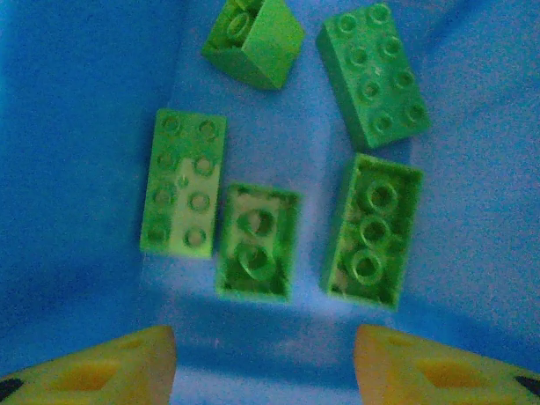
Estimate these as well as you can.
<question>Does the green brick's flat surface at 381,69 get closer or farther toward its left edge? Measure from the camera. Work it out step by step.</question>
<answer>Normal (right, down, forward): [0.09, -0.07, -0.99]
Result: closer</answer>
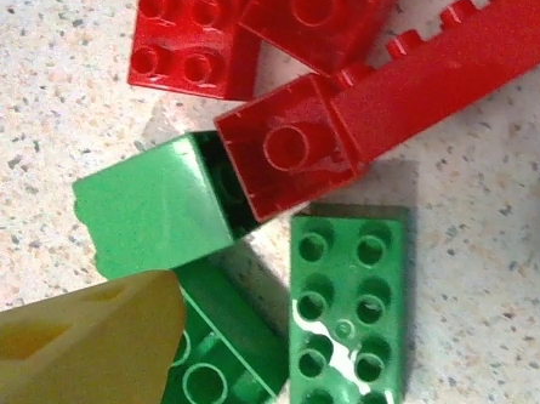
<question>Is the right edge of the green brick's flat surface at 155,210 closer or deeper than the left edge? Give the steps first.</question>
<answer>Normal (right, down, forward): [-0.39, 0.24, -0.89]
Result: closer</answer>
